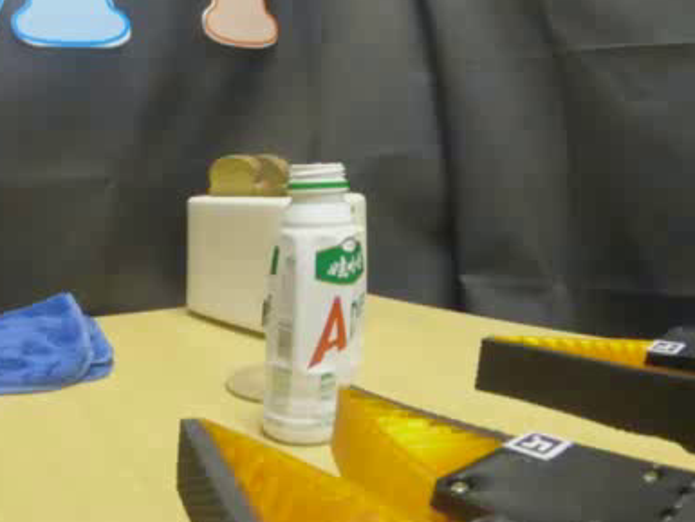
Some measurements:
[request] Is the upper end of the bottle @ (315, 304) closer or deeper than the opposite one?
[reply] Closer
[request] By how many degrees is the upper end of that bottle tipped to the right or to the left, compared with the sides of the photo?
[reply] Right by 5°
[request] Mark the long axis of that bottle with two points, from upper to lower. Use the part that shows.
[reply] (321, 163) and (294, 443)
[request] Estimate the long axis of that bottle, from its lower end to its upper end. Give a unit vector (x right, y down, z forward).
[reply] [0.05, -1.00, -0.07]
